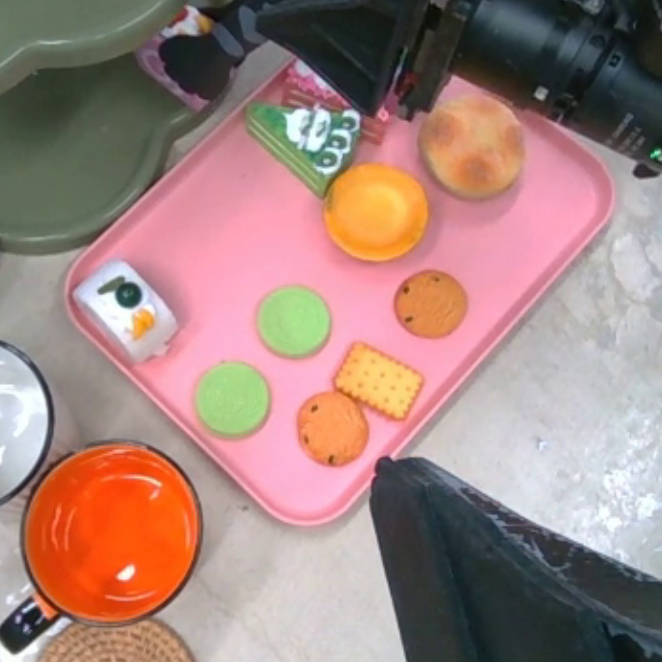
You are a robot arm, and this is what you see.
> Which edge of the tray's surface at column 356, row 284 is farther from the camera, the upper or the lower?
the upper edge
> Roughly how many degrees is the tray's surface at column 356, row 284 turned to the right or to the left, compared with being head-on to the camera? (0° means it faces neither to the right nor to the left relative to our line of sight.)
to the right by 9°
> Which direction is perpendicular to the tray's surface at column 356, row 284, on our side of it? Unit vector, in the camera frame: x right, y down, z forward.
x=0.13, y=-0.27, z=-0.95
